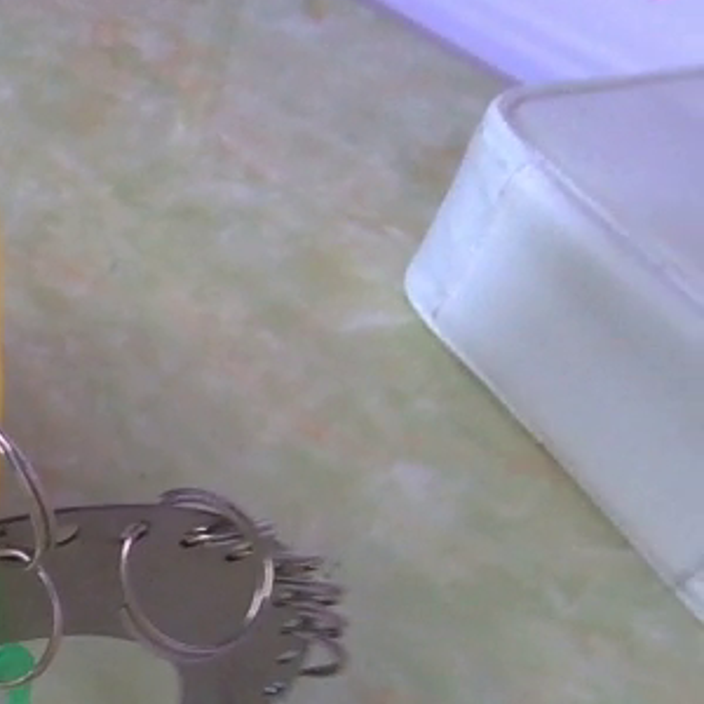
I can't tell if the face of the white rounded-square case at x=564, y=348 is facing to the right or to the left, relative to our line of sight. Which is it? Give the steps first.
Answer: Normal (right, down, forward): (-0.79, 0.14, -0.59)
Result: Left.
